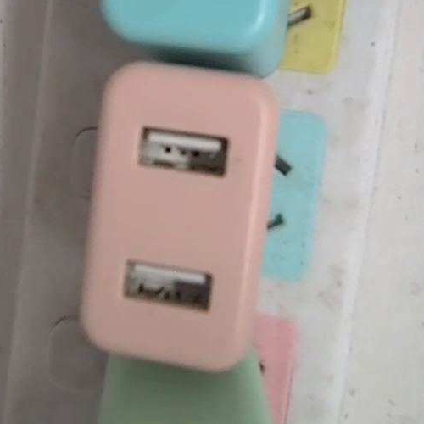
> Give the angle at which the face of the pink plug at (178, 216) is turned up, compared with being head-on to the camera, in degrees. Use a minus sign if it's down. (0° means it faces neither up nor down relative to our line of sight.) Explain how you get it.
Normal (right, down, forward): x=-0.09, y=0.16, z=-0.98
Result: -9
